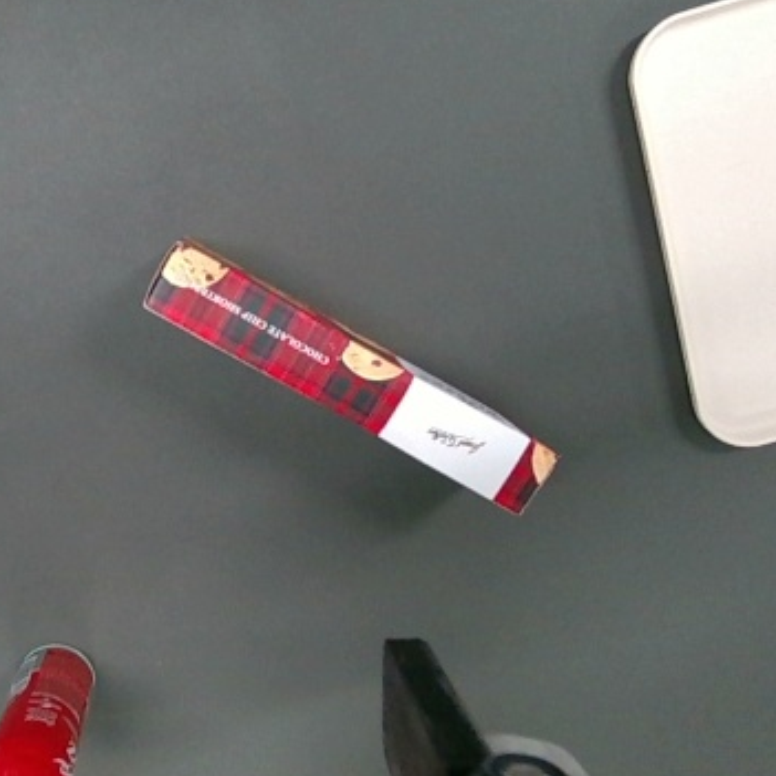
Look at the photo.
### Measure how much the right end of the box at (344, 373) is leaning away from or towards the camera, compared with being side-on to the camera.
12 deg away

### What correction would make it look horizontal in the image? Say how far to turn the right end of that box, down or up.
turn it 30 deg up

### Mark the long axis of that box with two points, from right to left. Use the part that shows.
(541, 487) and (160, 267)

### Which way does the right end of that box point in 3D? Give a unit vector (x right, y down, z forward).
(0.84, 0.49, 0.24)

